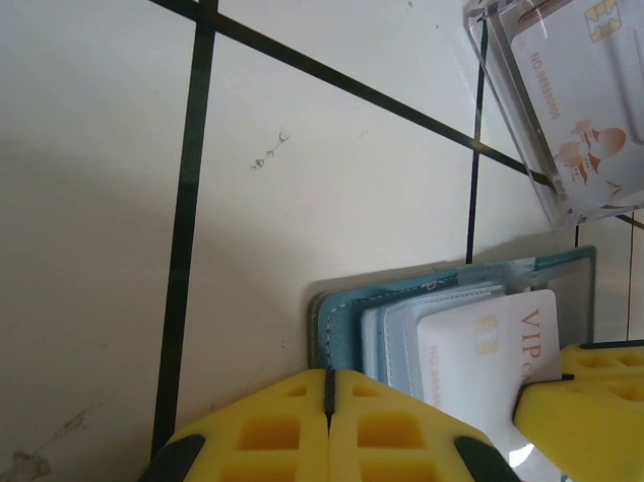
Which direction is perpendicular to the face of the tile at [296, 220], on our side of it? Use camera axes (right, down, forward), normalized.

x=0.63, y=0.01, z=-0.78

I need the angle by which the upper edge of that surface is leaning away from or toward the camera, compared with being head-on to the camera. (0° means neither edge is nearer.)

Away by 2°.

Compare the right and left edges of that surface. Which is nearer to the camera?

Left.

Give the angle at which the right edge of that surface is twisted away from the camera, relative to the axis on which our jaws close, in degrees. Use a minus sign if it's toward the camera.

40

